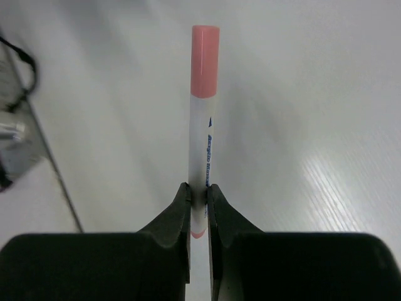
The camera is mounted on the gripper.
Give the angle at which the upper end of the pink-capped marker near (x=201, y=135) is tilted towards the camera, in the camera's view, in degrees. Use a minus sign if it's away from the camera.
30
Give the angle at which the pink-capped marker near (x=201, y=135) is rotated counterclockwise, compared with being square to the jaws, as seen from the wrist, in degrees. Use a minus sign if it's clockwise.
-2
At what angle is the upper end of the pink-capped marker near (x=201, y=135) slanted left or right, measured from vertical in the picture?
right by 2 degrees
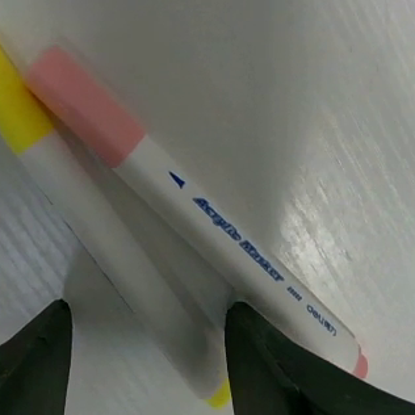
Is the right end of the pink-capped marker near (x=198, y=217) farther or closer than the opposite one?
farther
